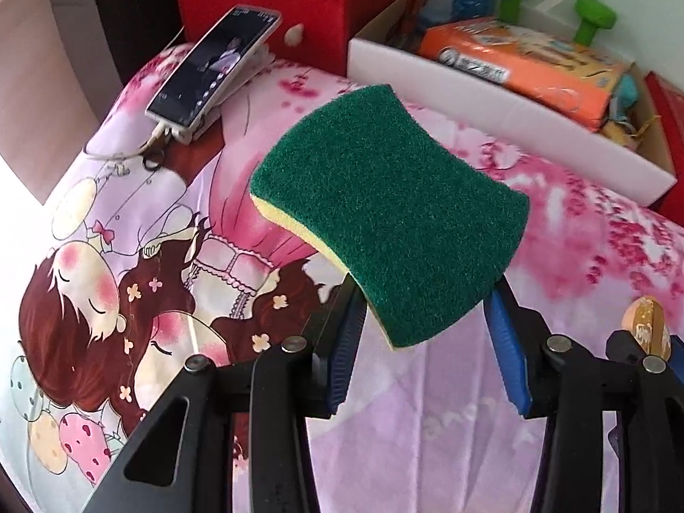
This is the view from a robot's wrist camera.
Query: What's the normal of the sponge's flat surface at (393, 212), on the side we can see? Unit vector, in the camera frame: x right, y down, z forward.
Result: (-0.07, -0.23, -0.97)
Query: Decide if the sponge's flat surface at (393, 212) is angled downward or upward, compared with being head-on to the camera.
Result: upward
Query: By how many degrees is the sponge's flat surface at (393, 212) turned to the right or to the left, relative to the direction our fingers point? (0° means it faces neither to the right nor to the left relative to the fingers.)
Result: 10 deg to the right
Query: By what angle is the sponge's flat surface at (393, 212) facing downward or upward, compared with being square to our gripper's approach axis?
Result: 39 deg upward
